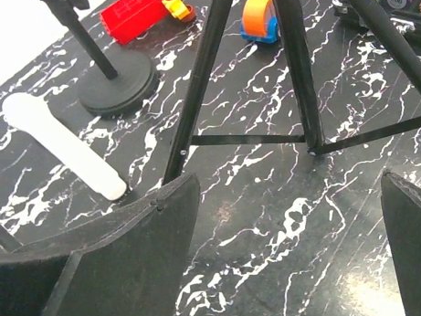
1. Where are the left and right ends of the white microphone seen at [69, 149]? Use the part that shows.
[8, 96] and [122, 195]
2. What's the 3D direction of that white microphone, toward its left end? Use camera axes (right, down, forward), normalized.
x=-0.69, y=-0.49, z=0.53
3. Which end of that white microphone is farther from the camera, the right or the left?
Left
